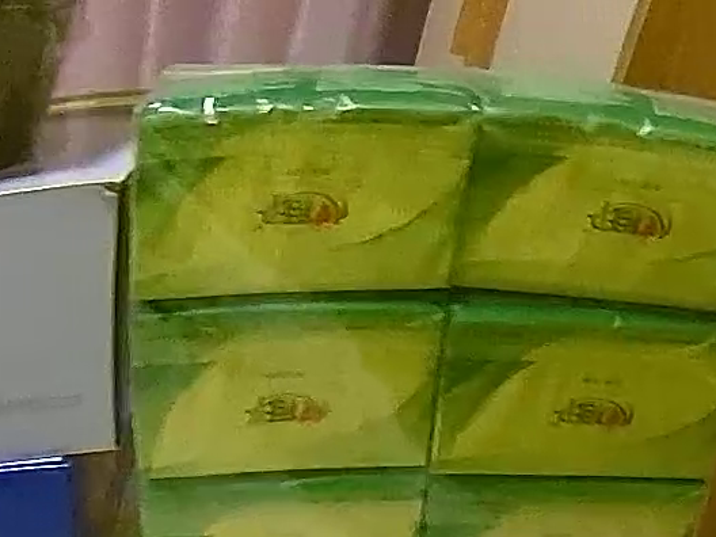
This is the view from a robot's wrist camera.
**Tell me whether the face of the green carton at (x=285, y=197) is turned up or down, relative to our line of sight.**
Down

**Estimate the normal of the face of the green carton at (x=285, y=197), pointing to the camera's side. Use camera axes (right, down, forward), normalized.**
[0.01, 0.29, -0.96]

